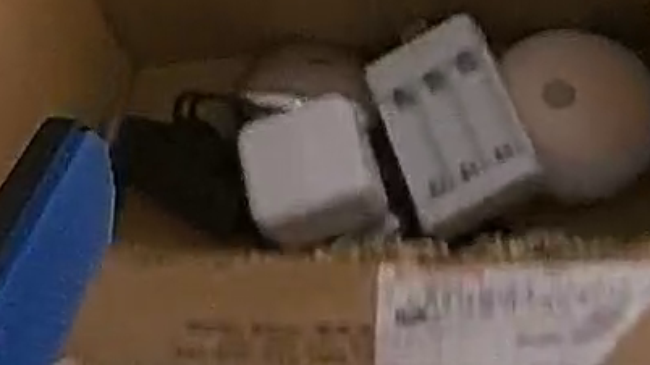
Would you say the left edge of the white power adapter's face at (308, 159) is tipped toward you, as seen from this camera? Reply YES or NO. NO
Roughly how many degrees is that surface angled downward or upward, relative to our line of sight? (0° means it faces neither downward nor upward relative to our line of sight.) Up by 23 degrees.
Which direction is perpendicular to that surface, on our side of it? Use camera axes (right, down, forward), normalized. [-0.17, -0.36, -0.92]
